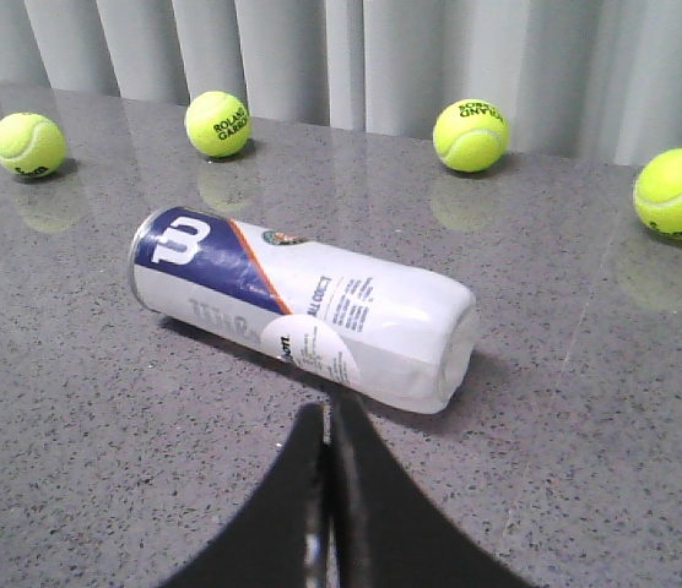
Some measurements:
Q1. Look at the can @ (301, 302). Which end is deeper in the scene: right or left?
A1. the left end

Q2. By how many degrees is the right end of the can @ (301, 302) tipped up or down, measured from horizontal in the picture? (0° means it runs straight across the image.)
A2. down by 20°

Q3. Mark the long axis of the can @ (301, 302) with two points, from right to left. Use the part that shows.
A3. (467, 363) and (133, 240)

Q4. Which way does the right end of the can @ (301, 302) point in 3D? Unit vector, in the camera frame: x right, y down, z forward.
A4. x=0.86, y=0.30, z=-0.42

